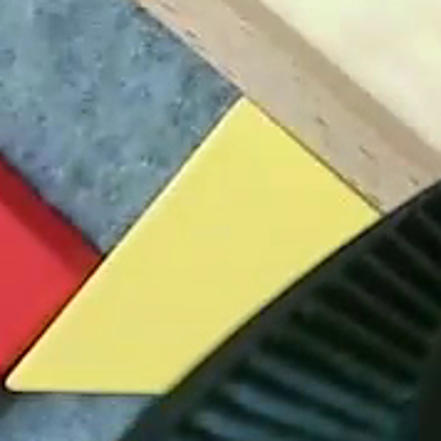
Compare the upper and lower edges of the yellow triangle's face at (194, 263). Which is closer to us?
The upper edge
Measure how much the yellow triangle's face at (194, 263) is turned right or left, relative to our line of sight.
28 degrees left
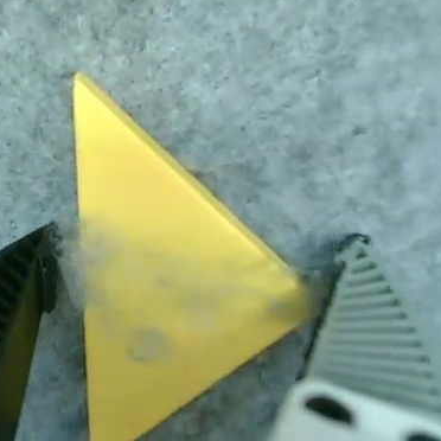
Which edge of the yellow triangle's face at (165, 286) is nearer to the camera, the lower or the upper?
The upper edge
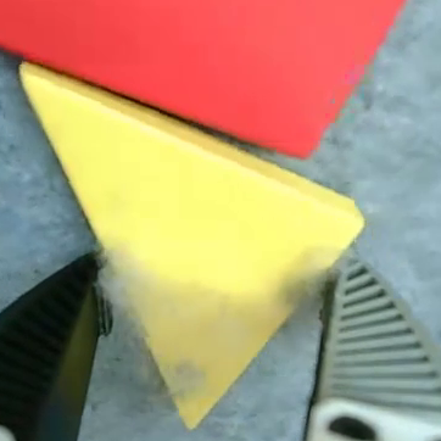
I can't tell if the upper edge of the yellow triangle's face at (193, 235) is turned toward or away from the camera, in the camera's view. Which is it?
Toward the camera
